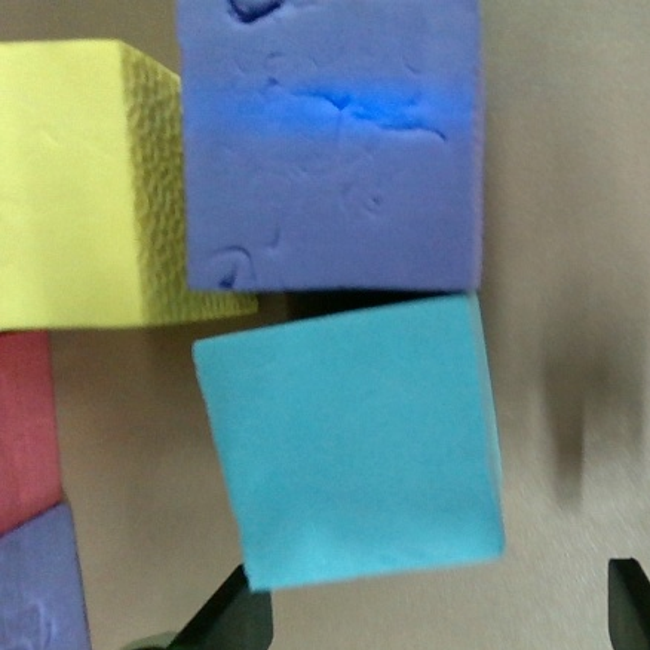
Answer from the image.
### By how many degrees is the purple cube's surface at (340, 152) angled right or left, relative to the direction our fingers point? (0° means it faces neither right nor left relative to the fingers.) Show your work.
Normal (right, down, forward): (-0.30, 0.09, -0.95)
Fingers: (0.25, -0.06, 0.97)
Result: 3 degrees left

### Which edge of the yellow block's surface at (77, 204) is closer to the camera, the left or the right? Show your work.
Normal (right, down, forward): (-0.25, 0.08, -0.96)
Result: The right edge

